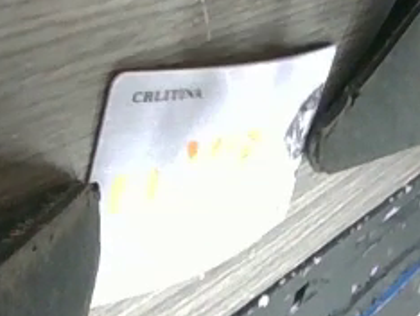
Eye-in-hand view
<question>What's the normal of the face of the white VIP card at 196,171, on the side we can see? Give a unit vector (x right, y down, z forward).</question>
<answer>[0.75, 0.43, -0.51]</answer>
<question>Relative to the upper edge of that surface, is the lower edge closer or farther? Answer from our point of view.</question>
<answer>farther</answer>
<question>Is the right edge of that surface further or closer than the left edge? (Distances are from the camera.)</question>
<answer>further</answer>
